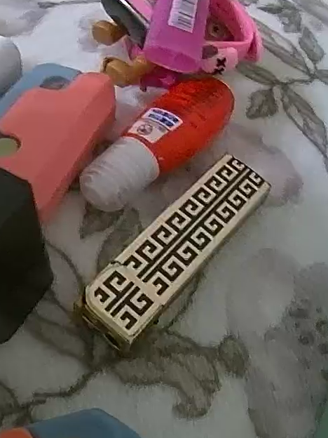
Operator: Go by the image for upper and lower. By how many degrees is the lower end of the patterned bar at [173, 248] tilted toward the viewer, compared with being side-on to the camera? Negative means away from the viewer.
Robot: 32
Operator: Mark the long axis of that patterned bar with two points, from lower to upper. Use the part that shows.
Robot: [97, 331] and [249, 166]
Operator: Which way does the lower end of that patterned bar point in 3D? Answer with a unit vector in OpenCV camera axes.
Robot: [-0.59, 0.61, -0.53]
